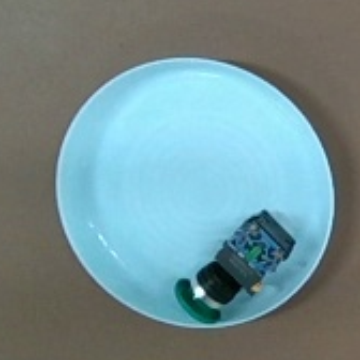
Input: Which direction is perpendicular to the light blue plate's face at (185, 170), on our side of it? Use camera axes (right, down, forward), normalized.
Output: (-0.34, 0.22, -0.91)
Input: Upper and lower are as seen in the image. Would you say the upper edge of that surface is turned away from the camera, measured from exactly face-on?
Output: no
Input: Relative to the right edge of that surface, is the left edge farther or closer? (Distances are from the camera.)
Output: farther
